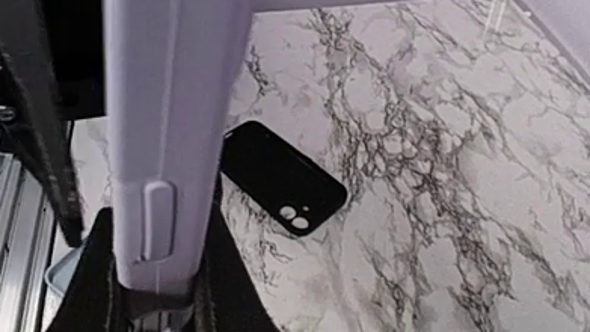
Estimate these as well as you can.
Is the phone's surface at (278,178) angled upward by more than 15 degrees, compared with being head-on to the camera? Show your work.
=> Normal (right, down, forward): (0.08, -0.61, -0.79)
Result: Yes.
